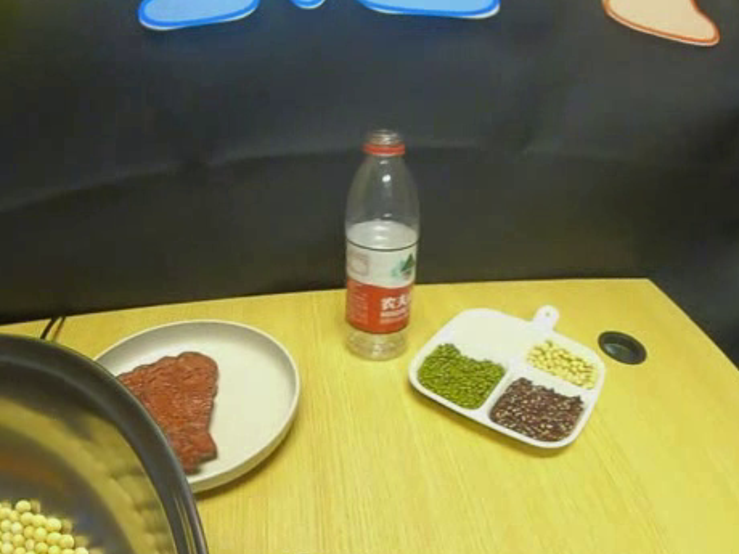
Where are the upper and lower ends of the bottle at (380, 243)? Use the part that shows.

(385, 129) and (372, 359)

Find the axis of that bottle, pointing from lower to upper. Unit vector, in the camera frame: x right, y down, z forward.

x=0.06, y=-0.95, z=-0.31

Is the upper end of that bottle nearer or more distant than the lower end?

Nearer

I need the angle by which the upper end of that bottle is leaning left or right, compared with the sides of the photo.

3° right

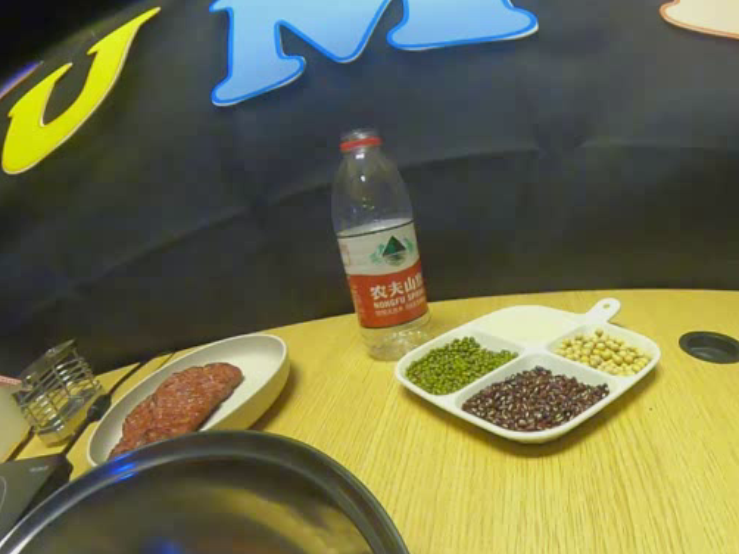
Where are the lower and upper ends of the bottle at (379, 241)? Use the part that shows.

(402, 357) and (361, 128)

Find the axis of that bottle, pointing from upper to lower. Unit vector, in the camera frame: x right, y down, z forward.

x=0.19, y=0.98, z=0.11

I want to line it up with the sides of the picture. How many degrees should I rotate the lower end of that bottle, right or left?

Turn it 10° left

